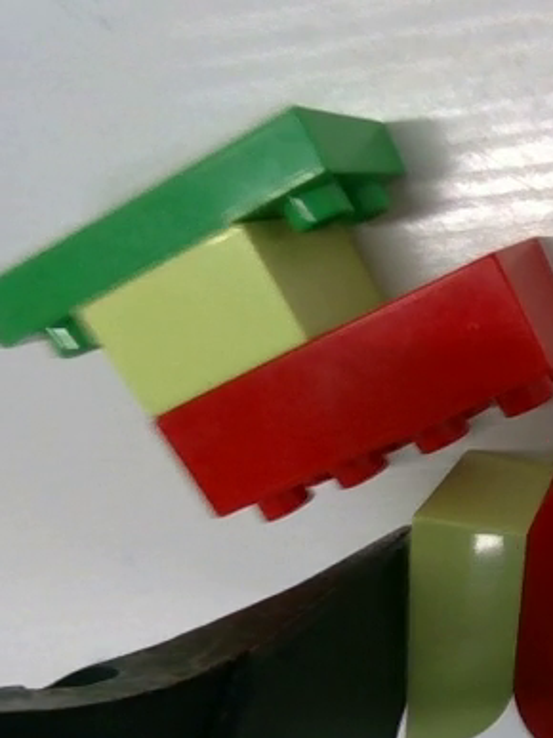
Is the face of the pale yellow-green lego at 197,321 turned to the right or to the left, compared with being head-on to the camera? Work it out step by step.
Normal (right, down, forward): (-0.48, 0.23, -0.85)
Result: To the left
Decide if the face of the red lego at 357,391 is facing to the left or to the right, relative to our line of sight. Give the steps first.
Normal (right, down, forward): (-0.47, 0.24, -0.85)
Result: To the left
